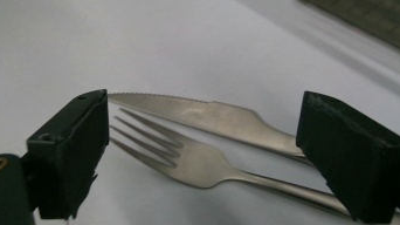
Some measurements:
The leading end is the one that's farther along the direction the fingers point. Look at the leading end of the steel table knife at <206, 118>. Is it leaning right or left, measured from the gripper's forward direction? Left.
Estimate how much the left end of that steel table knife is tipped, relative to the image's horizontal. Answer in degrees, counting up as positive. 15
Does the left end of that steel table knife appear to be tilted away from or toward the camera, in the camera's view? Away from the camera.
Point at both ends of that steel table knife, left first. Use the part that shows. <109, 92> and <313, 146>
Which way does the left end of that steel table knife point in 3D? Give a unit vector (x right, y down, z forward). x=-0.95, y=-0.24, z=0.19
